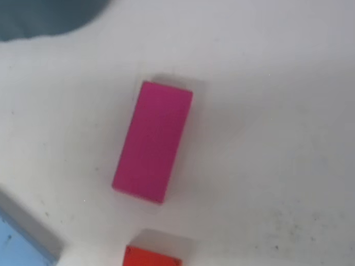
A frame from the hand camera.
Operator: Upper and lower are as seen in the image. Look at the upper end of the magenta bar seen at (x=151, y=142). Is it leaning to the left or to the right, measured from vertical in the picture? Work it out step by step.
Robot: Ends: upper (x=166, y=85); lower (x=137, y=197)
Result: right
